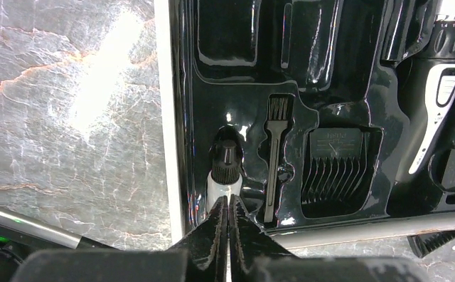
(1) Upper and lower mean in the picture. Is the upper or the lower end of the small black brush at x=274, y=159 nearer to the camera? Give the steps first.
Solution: Ends: lower x=268, y=222; upper x=280, y=95
Axis, upper to lower (right, down, forward): (-0.03, 0.96, 0.27)
Result: The upper end
